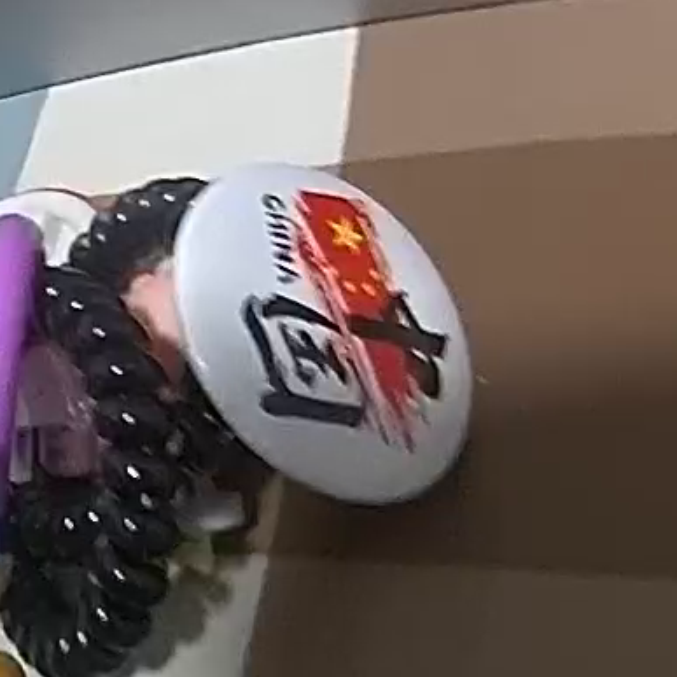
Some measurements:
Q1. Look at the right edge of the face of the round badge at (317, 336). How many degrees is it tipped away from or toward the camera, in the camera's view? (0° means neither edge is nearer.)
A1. 39 degrees away from the camera.

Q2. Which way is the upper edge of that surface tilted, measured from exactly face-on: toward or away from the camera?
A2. Away from the camera.

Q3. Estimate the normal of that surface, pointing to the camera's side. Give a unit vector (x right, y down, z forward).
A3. [0.60, -0.39, -0.70]

